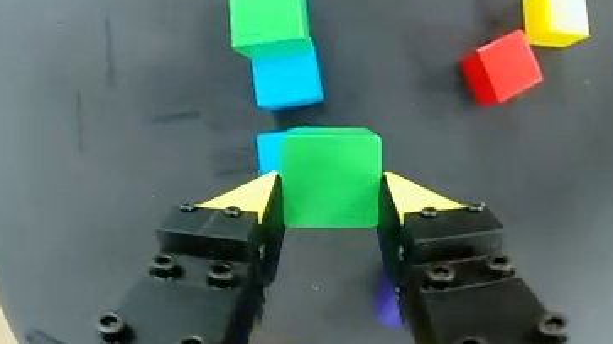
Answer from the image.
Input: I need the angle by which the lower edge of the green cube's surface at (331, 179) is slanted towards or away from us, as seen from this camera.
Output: Away from us by 14°.
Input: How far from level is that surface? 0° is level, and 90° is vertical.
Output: 6°.
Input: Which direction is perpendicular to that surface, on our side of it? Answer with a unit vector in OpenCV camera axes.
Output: [-0.05, 0.22, -0.97]
